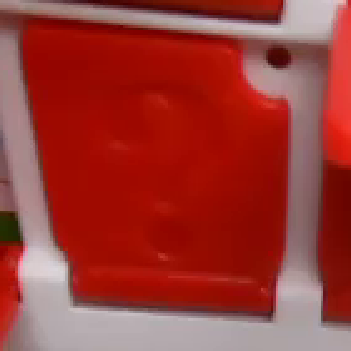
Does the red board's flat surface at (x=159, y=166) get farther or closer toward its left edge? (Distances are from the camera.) farther
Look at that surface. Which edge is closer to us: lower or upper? upper
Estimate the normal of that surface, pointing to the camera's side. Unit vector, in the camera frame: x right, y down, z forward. [-0.18, 0.52, -0.83]
